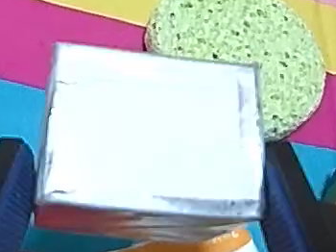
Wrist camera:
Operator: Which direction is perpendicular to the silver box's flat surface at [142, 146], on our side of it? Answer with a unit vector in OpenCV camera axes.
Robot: [0.25, -0.30, -0.92]
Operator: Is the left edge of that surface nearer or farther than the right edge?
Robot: Nearer.
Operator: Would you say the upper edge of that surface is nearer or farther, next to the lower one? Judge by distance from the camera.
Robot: Farther.
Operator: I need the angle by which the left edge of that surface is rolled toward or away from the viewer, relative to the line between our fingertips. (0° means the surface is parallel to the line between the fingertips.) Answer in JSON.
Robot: {"direction": "toward", "degrees": 12}
